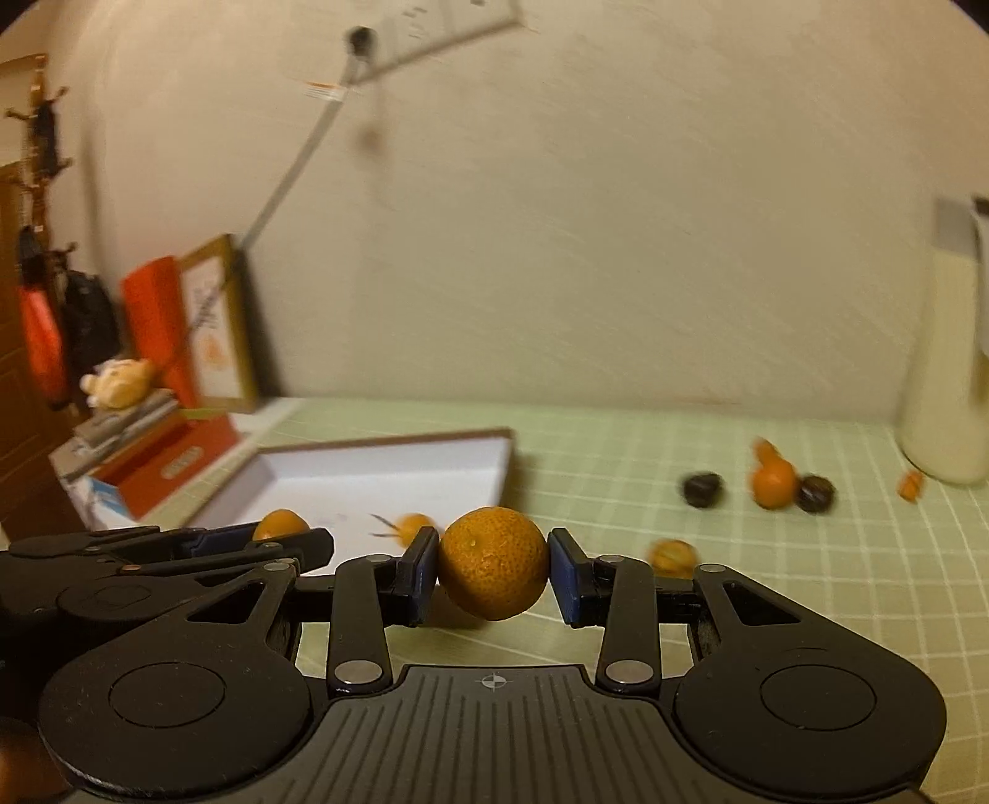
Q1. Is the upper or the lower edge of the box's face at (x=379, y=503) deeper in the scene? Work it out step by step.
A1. Normal (right, down, forward): [-0.18, -0.90, -0.41]
Result: the upper edge

